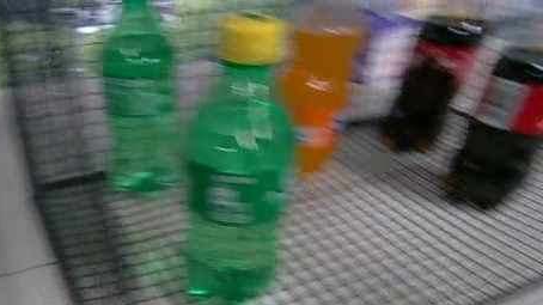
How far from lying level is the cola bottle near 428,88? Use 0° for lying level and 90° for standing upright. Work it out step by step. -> Ends: upper 460,17; lower 400,151
Axis, lower to upper (right, down, forward): x=0.20, y=-0.88, z=-0.43
Up: x=0.10, y=-0.91, z=-0.41
Result: 84°
